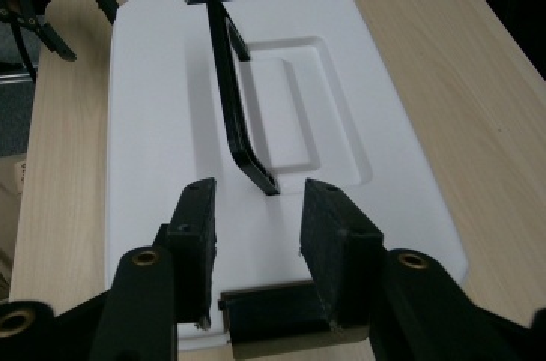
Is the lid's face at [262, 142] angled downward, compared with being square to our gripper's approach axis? No.
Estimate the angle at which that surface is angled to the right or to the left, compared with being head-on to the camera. 6 degrees right.
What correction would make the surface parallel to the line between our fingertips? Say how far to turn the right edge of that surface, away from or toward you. Turn it 1 degree away from me.
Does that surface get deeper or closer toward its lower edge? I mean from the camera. Closer.
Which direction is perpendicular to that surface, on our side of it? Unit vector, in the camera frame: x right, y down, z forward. x=0.12, y=-0.44, z=-0.89
